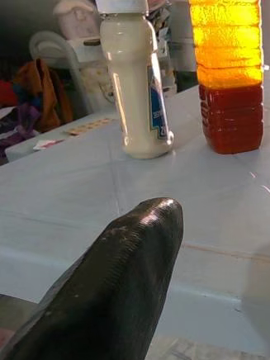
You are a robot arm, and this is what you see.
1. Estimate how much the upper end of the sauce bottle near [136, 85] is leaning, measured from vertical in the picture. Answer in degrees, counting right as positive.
-11
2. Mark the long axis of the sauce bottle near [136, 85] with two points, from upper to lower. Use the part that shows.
[120, 0] and [150, 158]
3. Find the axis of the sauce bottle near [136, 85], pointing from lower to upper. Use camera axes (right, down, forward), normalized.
(-0.18, -0.92, -0.35)
